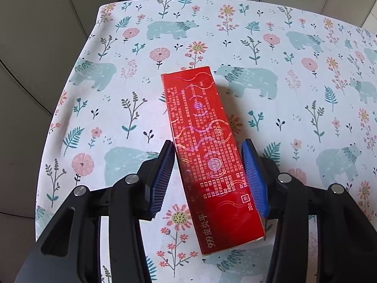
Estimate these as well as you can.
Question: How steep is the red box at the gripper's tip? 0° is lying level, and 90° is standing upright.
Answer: 3°

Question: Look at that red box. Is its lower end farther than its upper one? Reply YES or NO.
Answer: NO

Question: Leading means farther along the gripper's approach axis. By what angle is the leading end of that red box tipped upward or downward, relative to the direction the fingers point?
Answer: 41° upward

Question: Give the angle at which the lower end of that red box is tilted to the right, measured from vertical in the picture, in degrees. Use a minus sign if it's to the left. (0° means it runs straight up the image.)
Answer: 15

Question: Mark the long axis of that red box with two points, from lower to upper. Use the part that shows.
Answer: (234, 248) and (186, 68)

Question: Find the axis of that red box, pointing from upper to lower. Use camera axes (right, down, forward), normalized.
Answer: x=0.20, y=0.91, z=-0.36

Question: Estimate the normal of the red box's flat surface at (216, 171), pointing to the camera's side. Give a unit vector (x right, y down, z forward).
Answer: x=-0.08, y=-0.36, z=-0.93

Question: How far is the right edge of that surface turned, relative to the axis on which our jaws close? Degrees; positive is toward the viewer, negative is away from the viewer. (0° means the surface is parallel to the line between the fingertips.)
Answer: 0

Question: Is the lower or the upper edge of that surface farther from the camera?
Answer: the upper edge

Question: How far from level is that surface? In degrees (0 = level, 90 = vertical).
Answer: 4°

